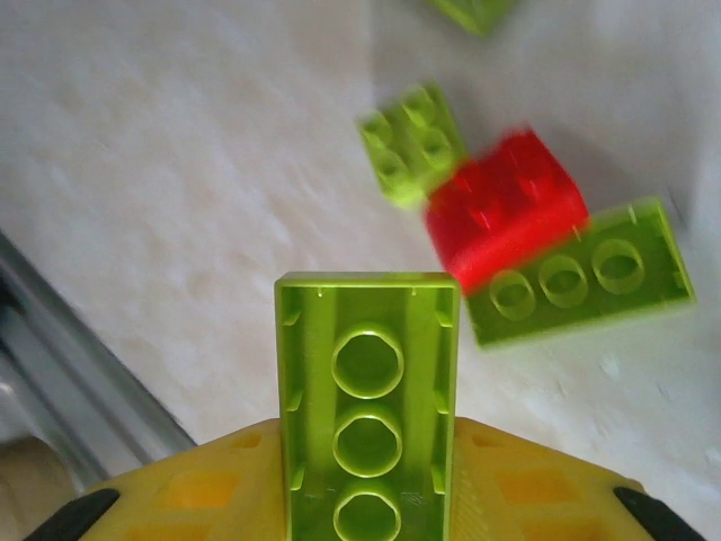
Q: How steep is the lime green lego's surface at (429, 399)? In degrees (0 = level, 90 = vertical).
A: 19°.
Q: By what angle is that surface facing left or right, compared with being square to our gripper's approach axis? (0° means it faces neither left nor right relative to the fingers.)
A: 5° left.
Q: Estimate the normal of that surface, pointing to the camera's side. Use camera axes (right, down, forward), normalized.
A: (-0.08, 0.06, -0.99)
